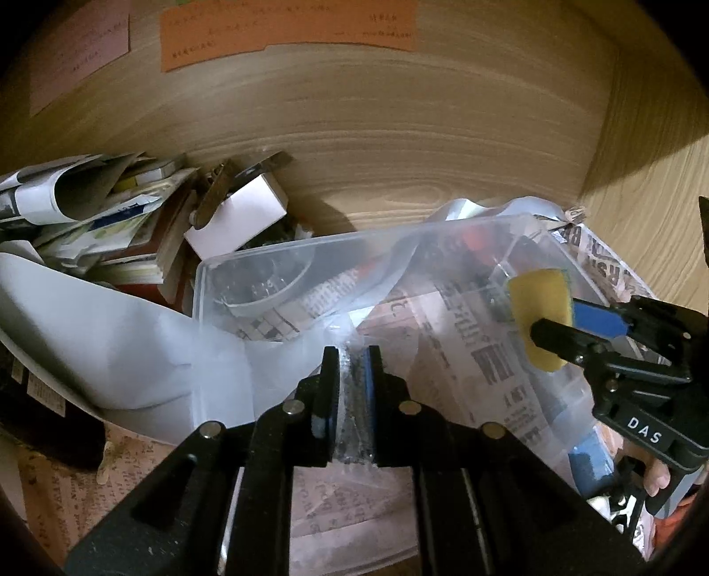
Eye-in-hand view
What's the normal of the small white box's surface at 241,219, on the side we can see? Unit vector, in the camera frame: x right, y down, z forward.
[0.27, 0.48, -0.84]

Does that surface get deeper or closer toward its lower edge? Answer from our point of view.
deeper

